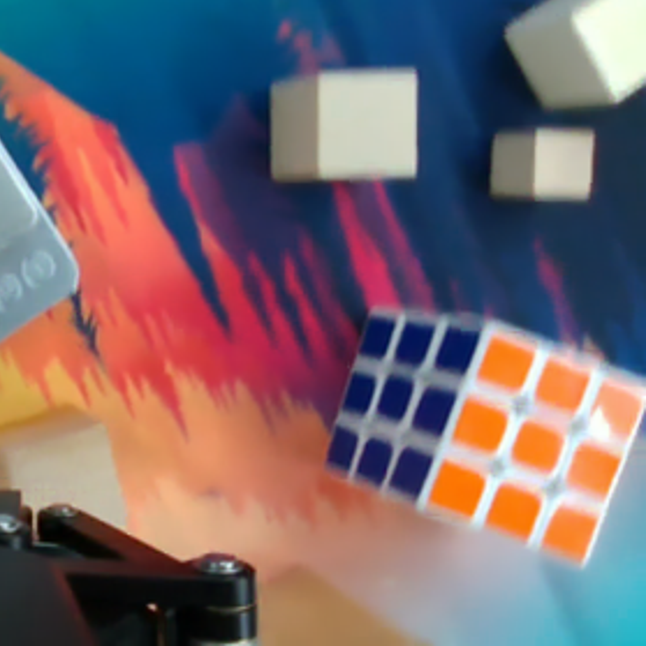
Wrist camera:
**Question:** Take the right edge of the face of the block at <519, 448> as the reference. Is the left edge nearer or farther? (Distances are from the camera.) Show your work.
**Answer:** Normal (right, down, forward): x=0.47, y=0.11, z=-0.87
Result: nearer

